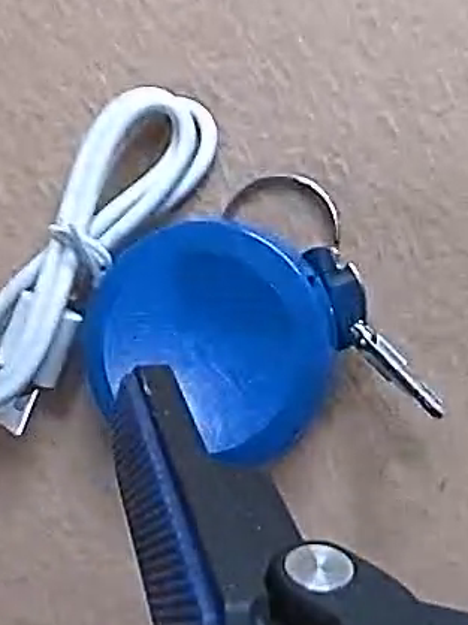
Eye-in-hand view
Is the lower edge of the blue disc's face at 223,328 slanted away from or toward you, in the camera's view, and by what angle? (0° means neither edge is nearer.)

away by 3°

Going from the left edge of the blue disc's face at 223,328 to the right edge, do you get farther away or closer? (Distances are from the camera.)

closer

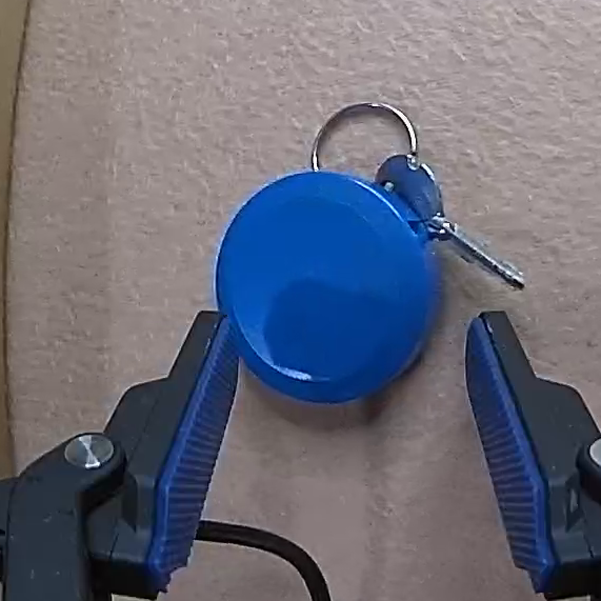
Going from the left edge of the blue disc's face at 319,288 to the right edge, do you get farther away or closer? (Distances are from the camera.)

closer

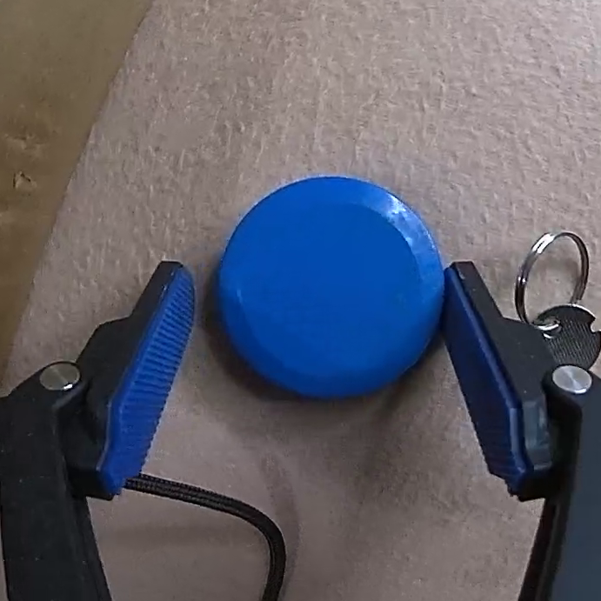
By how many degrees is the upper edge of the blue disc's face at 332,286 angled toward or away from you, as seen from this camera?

toward by 4°

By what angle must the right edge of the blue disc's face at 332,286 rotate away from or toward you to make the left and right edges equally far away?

turn it away from me by 2°

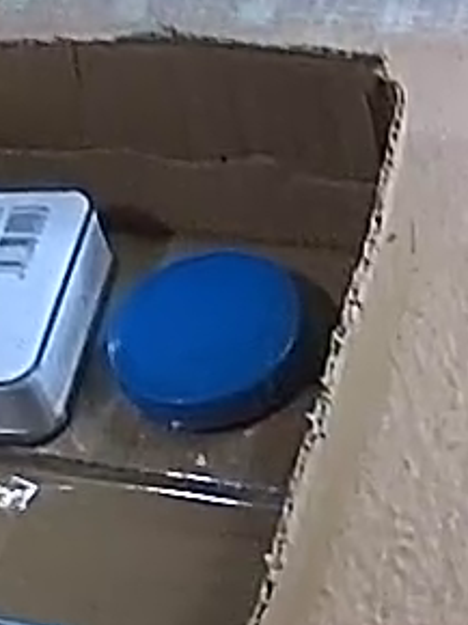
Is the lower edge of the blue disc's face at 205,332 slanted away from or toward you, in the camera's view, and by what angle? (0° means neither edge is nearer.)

toward by 39°

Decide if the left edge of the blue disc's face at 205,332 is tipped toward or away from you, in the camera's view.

away

